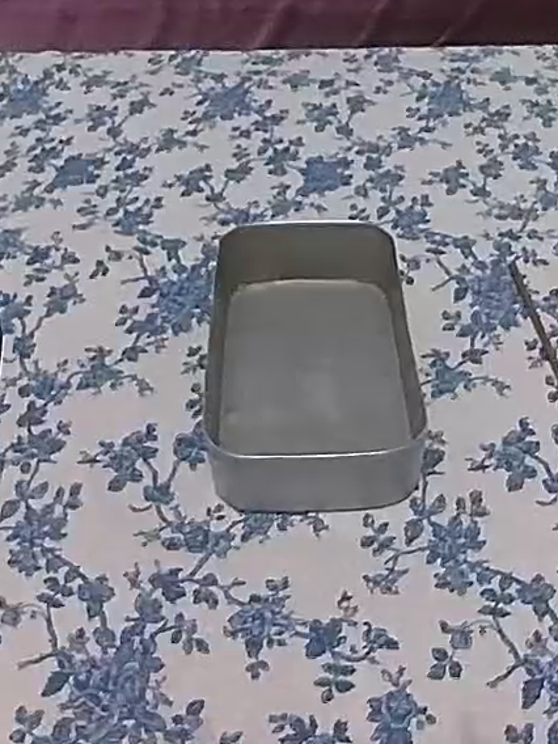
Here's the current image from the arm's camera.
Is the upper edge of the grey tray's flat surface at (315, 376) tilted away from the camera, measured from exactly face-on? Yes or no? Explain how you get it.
Normal (right, down, forward): (-0.02, -0.68, -0.73)
Result: Yes

